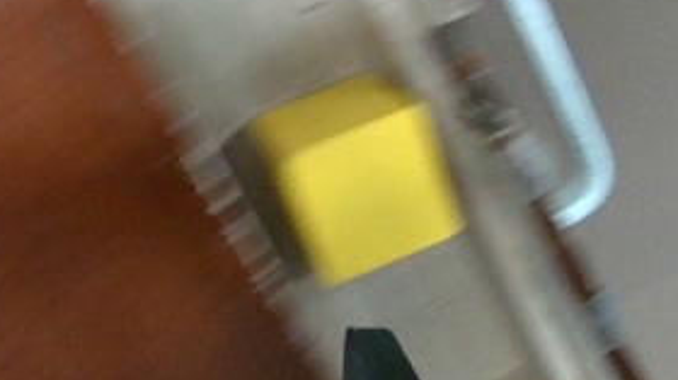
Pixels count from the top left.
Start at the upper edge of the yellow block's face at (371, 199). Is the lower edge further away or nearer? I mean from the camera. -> Further away.
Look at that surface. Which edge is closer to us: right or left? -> Left.
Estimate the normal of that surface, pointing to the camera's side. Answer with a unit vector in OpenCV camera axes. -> [0.37, 0.25, -0.90]
